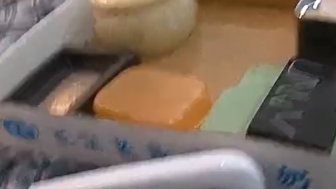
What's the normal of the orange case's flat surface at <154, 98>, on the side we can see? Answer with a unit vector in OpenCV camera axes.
[-0.21, -0.78, -0.59]

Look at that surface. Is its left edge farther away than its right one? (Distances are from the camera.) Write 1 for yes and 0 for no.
1

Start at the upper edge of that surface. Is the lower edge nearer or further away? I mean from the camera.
Nearer.

